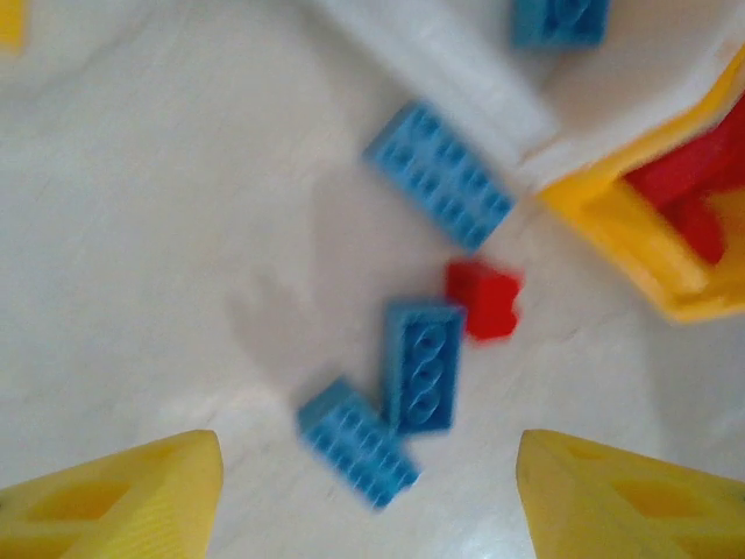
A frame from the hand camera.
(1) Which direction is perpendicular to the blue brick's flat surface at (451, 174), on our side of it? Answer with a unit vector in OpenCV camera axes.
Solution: x=0.26, y=0.31, z=-0.92
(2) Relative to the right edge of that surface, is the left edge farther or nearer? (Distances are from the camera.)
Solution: nearer
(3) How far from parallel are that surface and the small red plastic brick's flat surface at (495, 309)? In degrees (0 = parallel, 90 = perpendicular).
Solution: 6 deg
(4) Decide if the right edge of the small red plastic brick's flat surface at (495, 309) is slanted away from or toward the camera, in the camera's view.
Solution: away
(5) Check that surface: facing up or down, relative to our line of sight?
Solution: down
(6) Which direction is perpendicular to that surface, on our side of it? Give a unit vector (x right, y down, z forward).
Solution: x=0.34, y=0.24, z=-0.91
